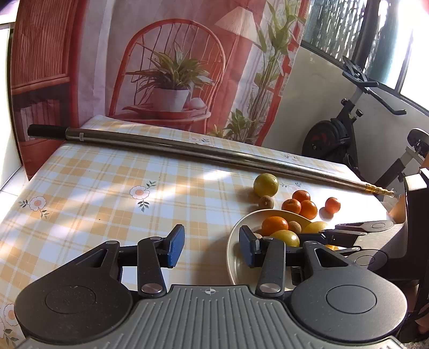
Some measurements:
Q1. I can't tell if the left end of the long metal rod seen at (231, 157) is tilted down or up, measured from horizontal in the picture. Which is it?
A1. up

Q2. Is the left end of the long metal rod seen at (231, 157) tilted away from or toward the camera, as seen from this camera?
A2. toward

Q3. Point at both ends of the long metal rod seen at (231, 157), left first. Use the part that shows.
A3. (65, 132) and (393, 196)

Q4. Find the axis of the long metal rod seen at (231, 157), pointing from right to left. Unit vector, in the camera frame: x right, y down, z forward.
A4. (-0.96, -0.16, -0.22)

